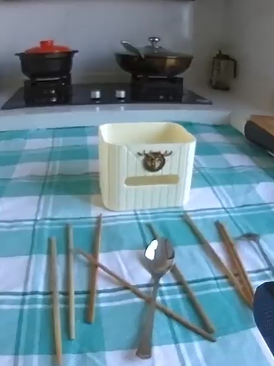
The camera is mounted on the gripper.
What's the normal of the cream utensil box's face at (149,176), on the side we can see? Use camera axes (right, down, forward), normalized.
[0.19, 0.45, -0.87]
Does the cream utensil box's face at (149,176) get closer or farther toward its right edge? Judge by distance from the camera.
Farther
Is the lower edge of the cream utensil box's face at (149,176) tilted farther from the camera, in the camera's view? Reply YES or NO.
YES
